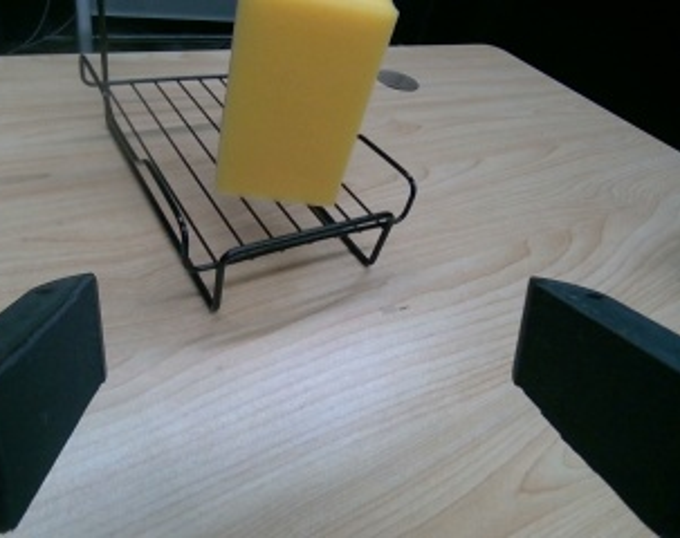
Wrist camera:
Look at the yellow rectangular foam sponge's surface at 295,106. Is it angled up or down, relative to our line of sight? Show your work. Normal (right, down, forward): [0.18, 0.69, -0.70]
Result: Down
